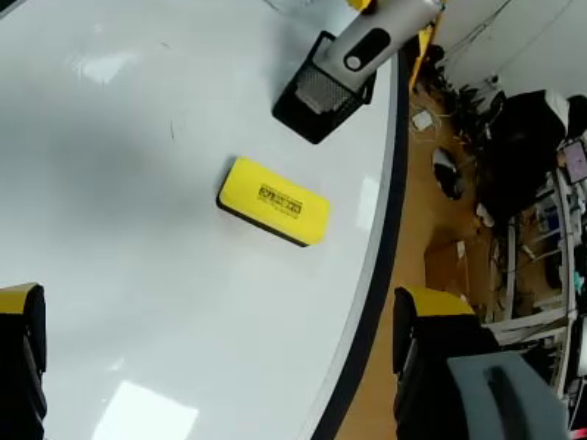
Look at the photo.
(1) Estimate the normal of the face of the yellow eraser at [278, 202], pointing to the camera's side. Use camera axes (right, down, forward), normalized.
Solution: (0.44, -0.23, -0.87)
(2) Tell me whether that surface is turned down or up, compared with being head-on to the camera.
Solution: up
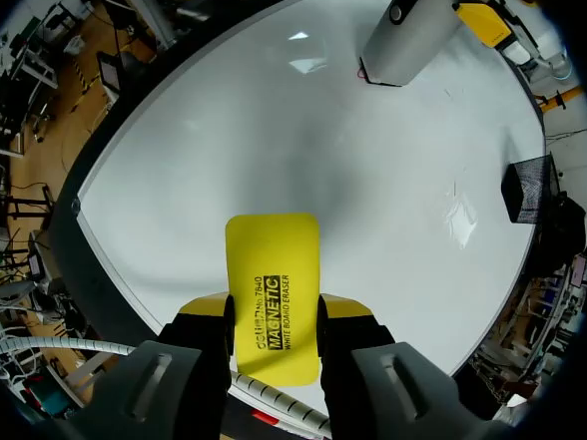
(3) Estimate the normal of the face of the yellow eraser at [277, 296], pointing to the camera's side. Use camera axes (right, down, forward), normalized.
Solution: (0.08, -0.12, -0.99)
